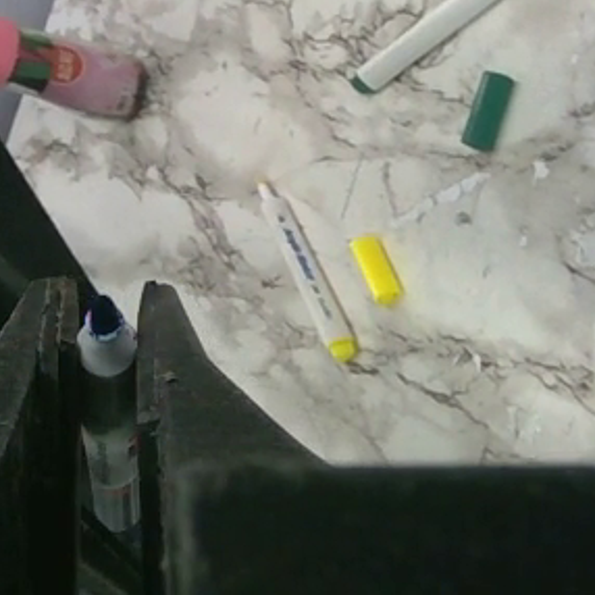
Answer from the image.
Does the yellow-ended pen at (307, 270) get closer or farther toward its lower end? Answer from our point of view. Closer.
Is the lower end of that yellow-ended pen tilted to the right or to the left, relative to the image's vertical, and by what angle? 26 degrees to the right.
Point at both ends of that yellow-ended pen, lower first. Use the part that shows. (351, 363) and (263, 180)
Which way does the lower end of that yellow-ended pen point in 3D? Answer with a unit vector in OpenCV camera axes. [0.35, 0.78, -0.51]
